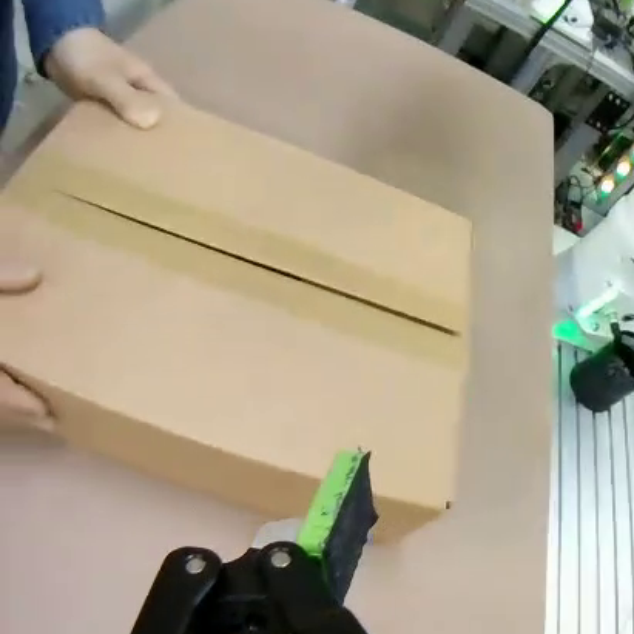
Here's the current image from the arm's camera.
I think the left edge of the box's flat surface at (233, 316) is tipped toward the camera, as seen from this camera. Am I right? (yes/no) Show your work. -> Normal (right, down, forward): x=0.25, y=-0.52, z=-0.82
Result: yes
